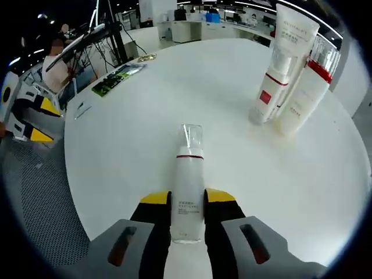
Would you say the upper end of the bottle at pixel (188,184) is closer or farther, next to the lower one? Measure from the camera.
Farther.
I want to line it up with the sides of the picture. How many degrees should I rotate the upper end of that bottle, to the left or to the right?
Turn it 4 degrees to the left.
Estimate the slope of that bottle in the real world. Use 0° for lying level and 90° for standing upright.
2 degrees.
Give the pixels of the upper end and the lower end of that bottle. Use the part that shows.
(192,124) and (184,243)
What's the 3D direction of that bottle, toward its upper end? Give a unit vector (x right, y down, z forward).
[0.08, -0.83, 0.56]
